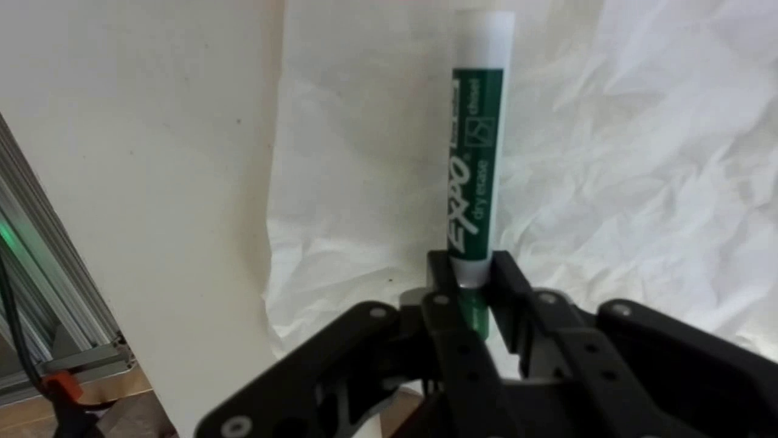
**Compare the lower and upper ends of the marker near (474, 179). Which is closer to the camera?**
Upper

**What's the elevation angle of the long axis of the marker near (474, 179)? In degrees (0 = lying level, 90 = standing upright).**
3 deg

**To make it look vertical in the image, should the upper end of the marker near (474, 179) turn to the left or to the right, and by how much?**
Turn it left by 3 deg

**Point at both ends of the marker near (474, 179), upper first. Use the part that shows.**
(482, 9) and (466, 336)

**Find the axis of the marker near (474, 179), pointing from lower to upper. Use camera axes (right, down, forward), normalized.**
[-0.03, -0.91, -0.41]

